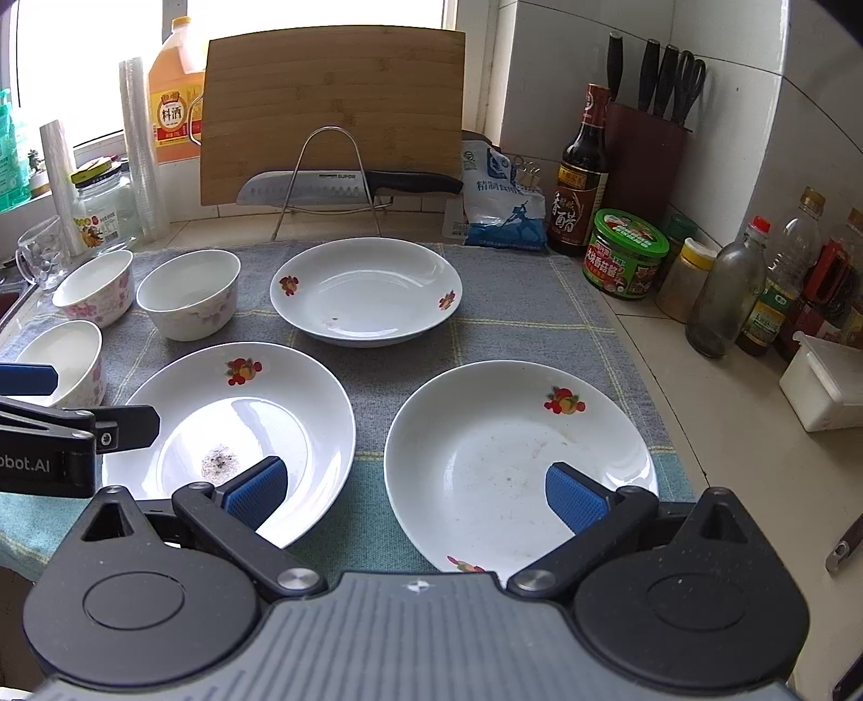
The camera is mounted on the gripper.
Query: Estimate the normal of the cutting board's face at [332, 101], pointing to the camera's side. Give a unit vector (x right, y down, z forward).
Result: [0.16, 0.38, -0.91]
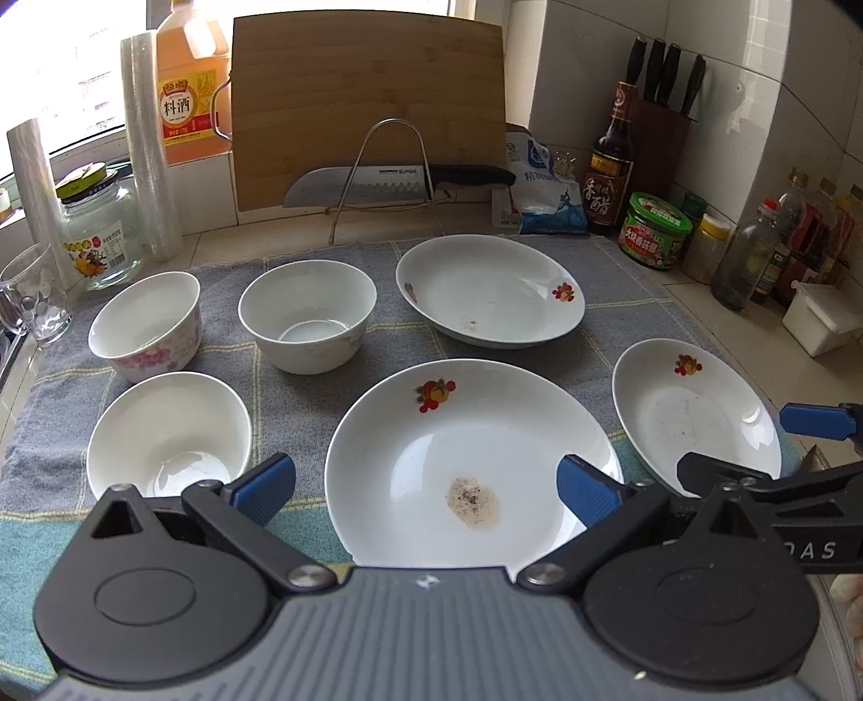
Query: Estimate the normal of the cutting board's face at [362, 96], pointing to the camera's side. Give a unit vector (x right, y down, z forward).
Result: [0.38, 0.38, -0.84]
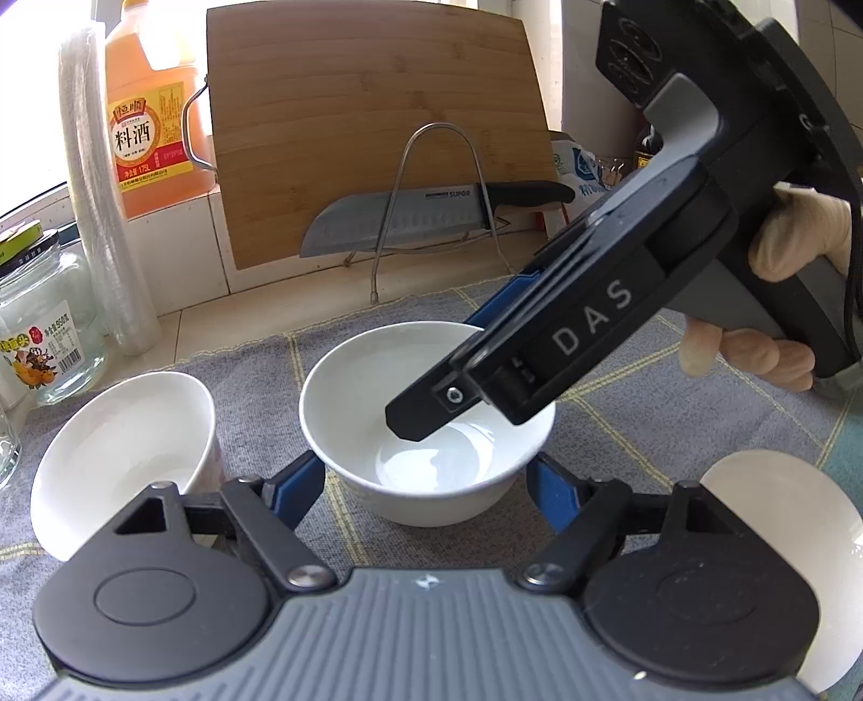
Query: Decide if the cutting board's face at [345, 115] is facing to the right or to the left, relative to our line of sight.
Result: To the right.
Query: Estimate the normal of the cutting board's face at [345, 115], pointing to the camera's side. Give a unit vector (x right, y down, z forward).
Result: [0.48, 0.19, -0.86]
